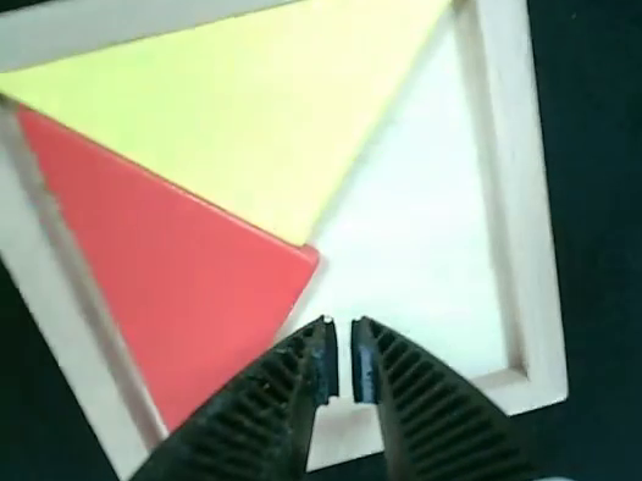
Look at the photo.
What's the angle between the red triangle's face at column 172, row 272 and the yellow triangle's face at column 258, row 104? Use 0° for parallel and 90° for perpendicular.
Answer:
2°.
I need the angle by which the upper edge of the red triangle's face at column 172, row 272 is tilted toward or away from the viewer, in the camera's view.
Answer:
Toward the viewer by 23°.
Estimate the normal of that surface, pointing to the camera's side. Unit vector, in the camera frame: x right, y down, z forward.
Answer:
[0.02, 0.34, -0.94]
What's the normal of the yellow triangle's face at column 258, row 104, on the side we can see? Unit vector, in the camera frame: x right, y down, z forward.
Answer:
[0.04, 0.31, -0.95]
